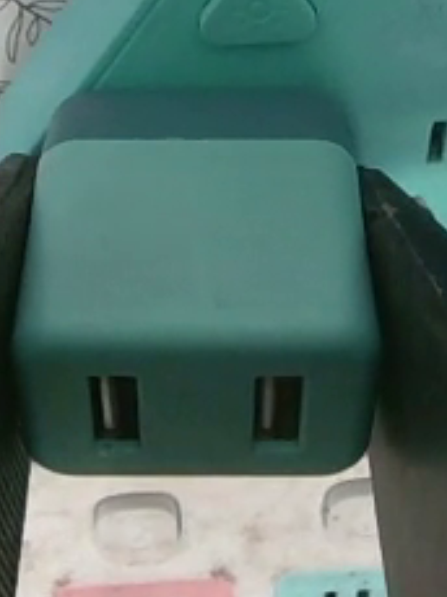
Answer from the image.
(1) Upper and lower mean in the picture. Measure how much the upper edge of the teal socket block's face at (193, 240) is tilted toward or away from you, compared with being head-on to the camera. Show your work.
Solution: Normal (right, down, forward): (0.00, -0.62, -0.79)
Result: Away from me by 41 degrees.
